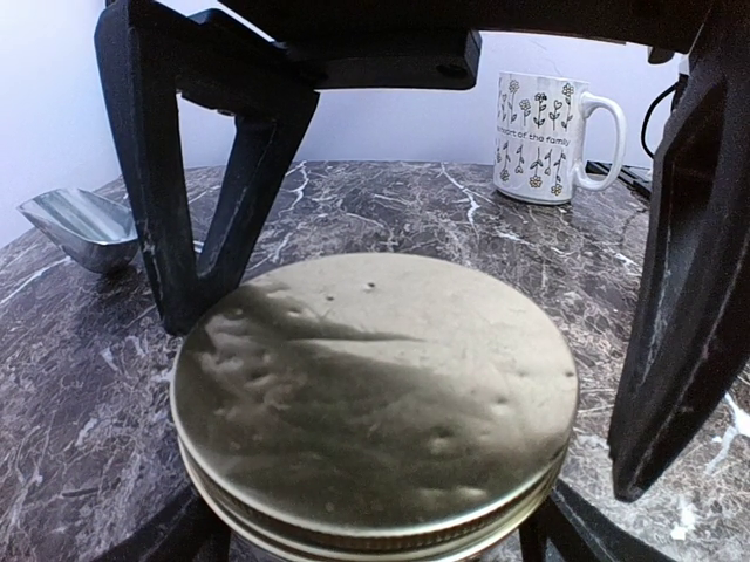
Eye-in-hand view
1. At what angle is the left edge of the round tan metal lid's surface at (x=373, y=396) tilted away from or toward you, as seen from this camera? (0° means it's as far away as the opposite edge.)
0 deg
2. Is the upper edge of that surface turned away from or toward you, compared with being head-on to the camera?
away
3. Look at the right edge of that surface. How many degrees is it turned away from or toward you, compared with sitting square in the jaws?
1 deg away
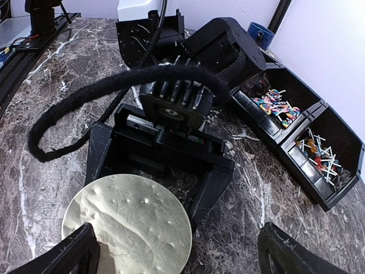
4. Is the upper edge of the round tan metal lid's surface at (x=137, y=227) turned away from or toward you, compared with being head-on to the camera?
away
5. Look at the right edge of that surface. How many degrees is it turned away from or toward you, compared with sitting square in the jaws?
14 deg away
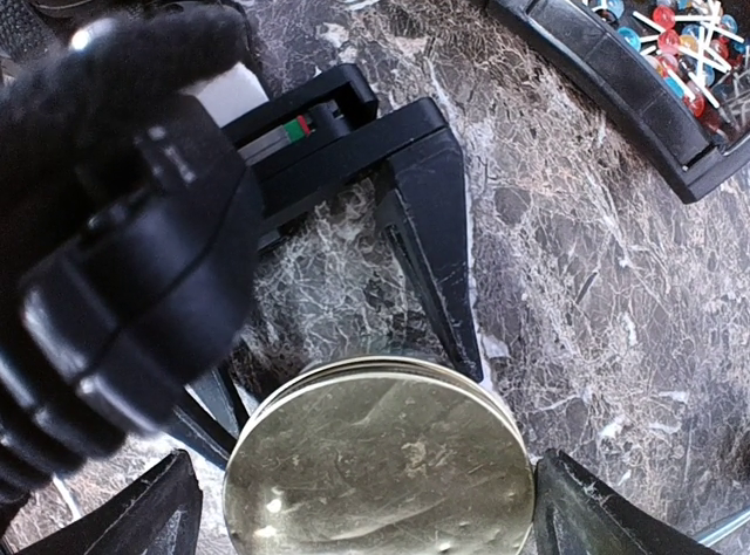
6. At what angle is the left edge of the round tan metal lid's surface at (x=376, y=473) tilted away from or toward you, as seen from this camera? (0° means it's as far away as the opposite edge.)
0 deg
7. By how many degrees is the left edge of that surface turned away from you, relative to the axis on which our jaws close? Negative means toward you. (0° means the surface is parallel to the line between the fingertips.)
1
